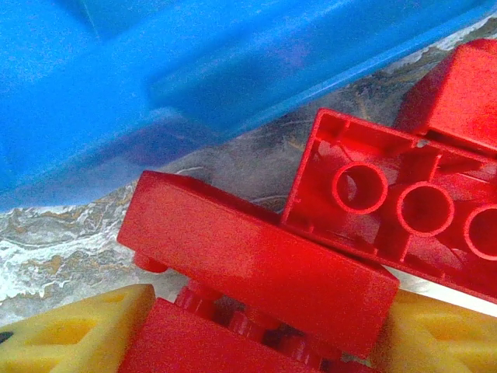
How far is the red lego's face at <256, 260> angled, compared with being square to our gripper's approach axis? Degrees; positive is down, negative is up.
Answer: -27
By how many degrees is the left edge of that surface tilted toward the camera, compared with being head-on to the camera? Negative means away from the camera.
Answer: -7
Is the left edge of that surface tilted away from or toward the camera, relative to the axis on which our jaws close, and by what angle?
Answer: 7° away from the camera
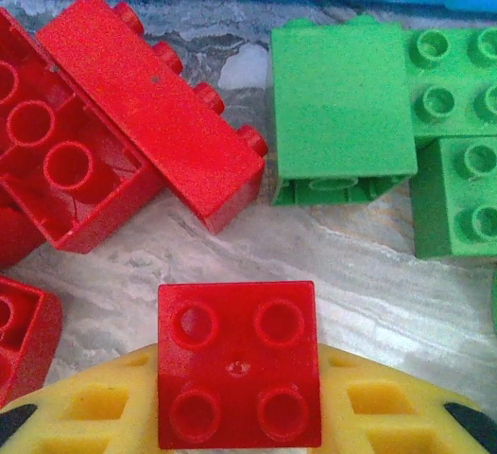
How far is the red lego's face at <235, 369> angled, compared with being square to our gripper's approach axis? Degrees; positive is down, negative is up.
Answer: -31
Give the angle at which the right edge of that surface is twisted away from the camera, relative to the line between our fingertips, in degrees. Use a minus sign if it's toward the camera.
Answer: -1
